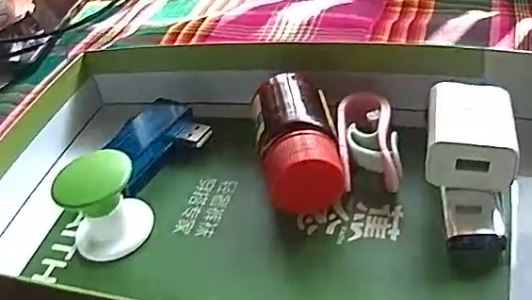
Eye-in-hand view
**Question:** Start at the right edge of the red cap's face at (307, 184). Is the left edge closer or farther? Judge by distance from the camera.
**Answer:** Closer.

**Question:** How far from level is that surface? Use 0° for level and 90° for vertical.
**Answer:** 86 deg.

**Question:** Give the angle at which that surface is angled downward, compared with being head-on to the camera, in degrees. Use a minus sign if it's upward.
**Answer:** 37

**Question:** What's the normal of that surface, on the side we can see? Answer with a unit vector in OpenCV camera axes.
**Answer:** (0.09, 0.55, -0.83)

